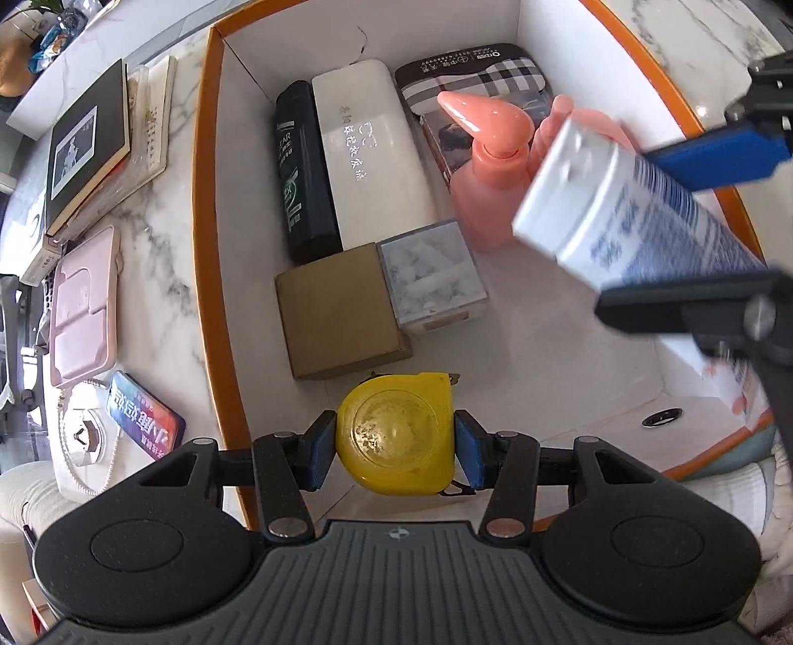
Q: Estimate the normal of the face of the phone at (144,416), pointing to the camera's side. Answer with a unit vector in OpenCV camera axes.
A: [-0.16, -0.18, -0.97]
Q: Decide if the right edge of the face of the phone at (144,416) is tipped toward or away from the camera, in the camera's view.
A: toward
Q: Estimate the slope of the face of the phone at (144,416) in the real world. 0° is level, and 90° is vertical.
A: 2 degrees
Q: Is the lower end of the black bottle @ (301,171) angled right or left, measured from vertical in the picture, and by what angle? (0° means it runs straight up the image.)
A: right by 9 degrees
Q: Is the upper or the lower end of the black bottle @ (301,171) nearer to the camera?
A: lower
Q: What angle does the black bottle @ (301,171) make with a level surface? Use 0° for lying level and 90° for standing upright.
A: 1 degree
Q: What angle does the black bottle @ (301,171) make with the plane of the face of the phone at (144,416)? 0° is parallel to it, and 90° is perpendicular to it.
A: 3 degrees
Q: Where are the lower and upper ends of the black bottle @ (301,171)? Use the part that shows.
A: (317,261) and (290,81)
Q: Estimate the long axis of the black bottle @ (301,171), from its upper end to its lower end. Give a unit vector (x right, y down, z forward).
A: [0.23, 0.96, -0.16]
